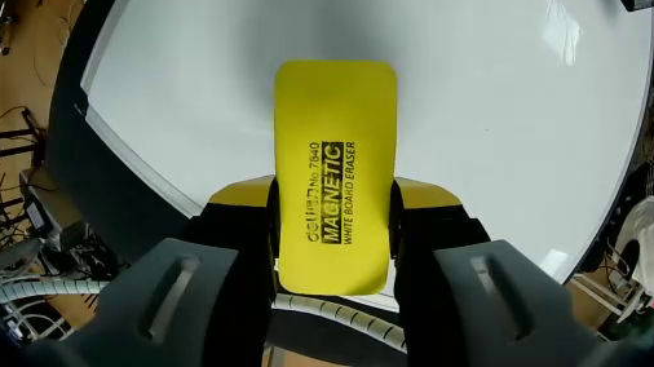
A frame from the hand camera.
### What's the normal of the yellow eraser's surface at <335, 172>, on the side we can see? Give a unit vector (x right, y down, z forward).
(0.03, 0.25, -0.97)

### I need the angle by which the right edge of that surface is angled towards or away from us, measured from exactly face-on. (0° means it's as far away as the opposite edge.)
away from us by 3 degrees

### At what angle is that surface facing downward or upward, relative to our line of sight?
downward by 12 degrees

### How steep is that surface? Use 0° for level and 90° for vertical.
7 degrees

